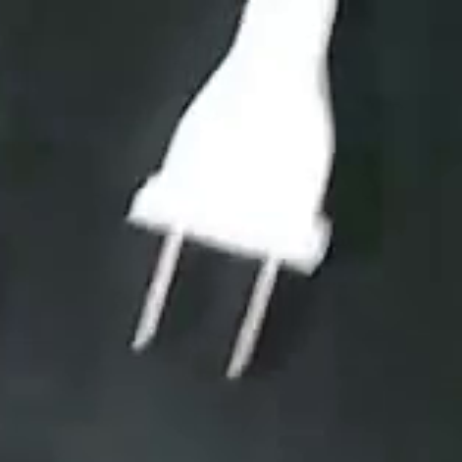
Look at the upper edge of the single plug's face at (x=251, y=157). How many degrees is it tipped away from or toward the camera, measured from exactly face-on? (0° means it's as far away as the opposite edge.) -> Away by 6°
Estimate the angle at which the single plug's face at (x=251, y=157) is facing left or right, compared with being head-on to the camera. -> Left by 2°
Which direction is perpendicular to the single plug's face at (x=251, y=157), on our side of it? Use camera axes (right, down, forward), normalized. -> x=-0.05, y=-0.05, z=-1.00
